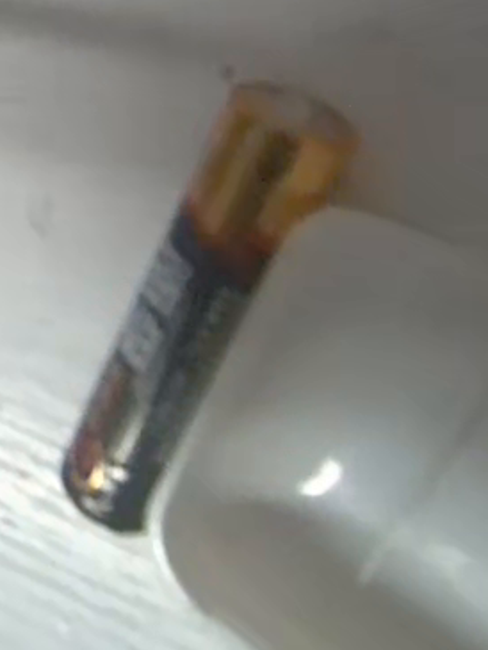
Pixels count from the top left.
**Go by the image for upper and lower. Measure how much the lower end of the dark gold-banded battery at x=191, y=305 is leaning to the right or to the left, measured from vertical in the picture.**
left by 27 degrees

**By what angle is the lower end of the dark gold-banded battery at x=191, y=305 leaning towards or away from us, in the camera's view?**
away by 26 degrees

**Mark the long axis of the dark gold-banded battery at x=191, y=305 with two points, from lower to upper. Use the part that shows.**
x=83, y=515 and x=299, y=92

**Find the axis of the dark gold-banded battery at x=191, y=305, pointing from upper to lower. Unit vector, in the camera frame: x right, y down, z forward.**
(-0.44, 0.79, 0.42)

